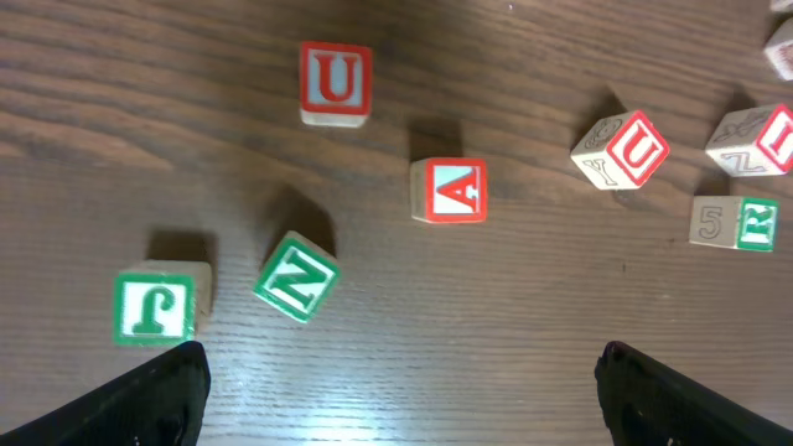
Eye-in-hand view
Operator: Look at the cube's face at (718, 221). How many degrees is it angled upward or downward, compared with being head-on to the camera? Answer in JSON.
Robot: {"direction": "up", "degrees": 6}
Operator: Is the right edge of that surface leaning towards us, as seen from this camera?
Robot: Yes.
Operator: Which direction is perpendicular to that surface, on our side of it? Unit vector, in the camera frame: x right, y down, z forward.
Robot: [-0.97, -0.08, -0.21]
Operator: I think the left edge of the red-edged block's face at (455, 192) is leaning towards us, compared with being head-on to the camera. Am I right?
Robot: Yes.
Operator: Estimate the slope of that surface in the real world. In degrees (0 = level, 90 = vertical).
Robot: 2 degrees.
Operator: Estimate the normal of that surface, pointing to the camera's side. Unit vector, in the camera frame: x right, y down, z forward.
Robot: [0.18, 0.10, -0.98]
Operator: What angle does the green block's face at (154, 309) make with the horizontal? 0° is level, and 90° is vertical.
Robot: 1 degree.
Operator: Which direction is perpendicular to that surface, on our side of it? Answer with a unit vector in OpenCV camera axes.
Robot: [0.22, 0.06, -0.97]
